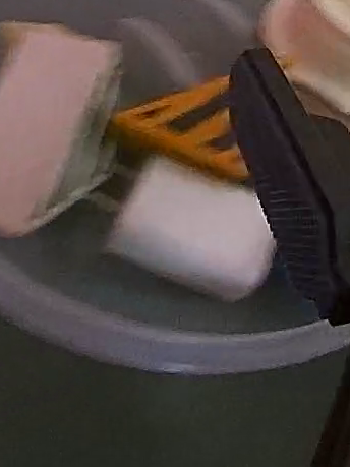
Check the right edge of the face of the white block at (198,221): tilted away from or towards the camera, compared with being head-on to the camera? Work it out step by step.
Normal (right, down, forward): [0.30, -0.27, -0.92]
Result: away
